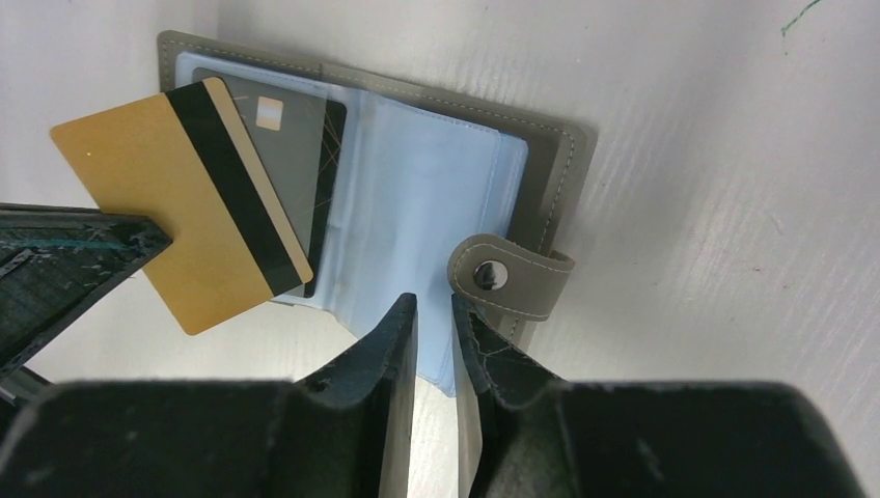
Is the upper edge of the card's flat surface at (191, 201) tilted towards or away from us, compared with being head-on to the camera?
Towards
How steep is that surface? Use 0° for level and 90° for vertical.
47°
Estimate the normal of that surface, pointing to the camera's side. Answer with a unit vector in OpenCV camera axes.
[0.42, 0.25, -0.87]
